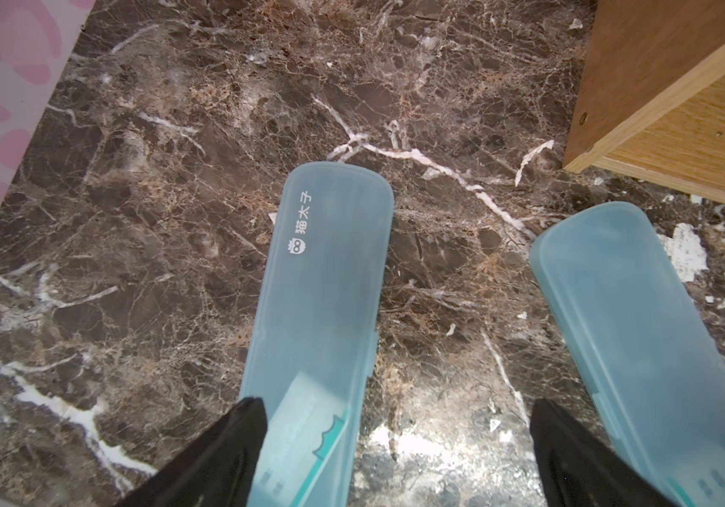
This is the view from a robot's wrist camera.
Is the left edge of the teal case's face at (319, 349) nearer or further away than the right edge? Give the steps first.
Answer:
Normal (right, down, forward): [-0.15, -0.13, -0.98]
Result: Further away.
